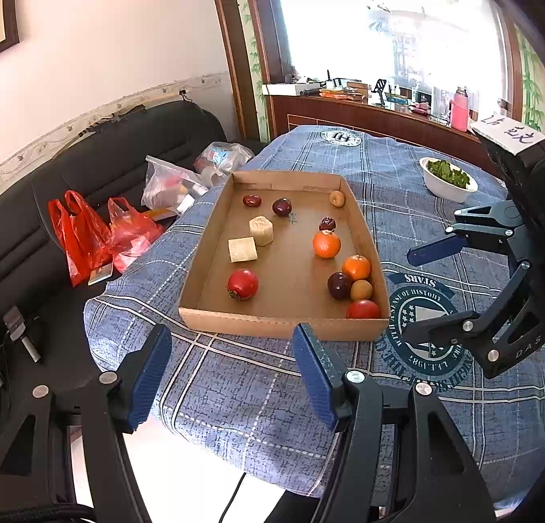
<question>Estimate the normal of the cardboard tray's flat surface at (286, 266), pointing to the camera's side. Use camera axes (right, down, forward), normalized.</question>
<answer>[-0.01, -0.71, -0.70]</answer>
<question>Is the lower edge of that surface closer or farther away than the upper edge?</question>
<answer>Closer</answer>
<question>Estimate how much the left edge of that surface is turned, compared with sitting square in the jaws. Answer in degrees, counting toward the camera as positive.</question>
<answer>-8</answer>
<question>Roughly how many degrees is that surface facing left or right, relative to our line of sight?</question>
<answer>Right by 3°</answer>
